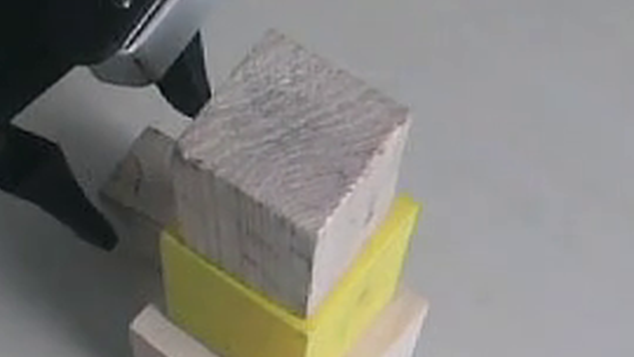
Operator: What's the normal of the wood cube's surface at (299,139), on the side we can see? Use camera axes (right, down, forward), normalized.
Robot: [0.04, -0.56, -0.83]
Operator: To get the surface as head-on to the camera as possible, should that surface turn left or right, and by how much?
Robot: turn it left by 2 degrees
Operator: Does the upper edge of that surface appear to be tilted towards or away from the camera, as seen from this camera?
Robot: away
